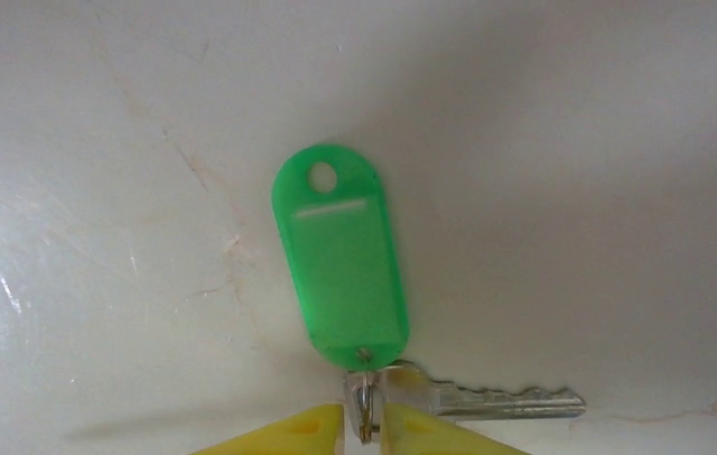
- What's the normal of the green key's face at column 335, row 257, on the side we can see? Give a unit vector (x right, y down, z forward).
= [-0.14, 0.28, -0.95]
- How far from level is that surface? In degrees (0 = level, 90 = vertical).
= 3 degrees.
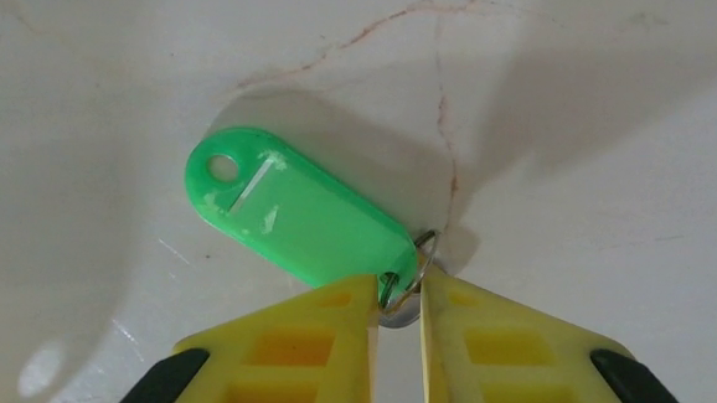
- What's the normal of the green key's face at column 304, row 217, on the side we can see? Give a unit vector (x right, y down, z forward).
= [-0.02, 0.45, -0.89]
